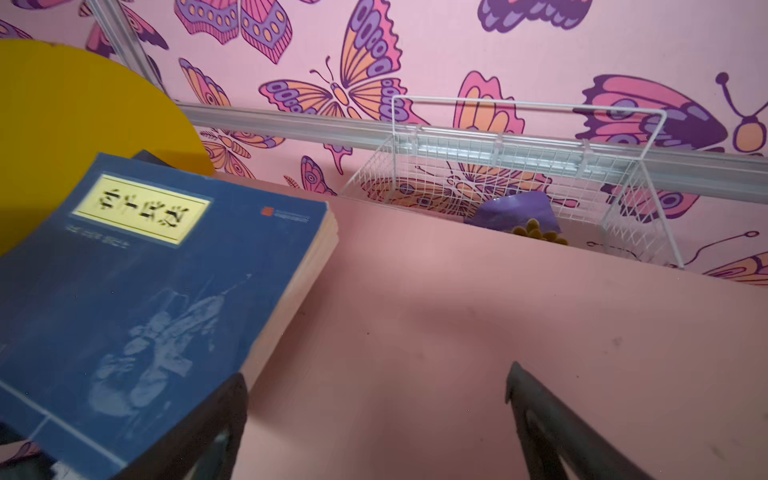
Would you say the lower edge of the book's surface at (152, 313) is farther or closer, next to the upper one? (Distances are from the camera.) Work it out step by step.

Normal (right, down, forward): [-0.06, -0.55, -0.83]
Result: Closer

